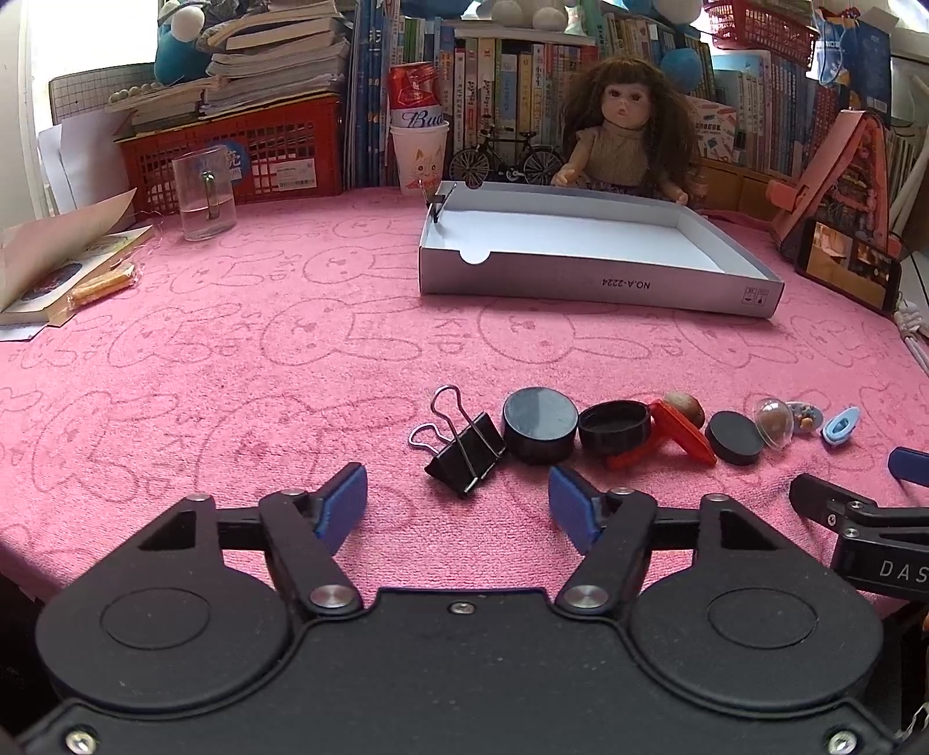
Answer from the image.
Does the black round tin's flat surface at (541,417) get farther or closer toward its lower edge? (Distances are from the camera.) closer
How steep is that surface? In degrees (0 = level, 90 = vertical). 5°
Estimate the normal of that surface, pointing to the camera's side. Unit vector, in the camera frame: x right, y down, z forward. (-0.01, -0.74, -0.68)
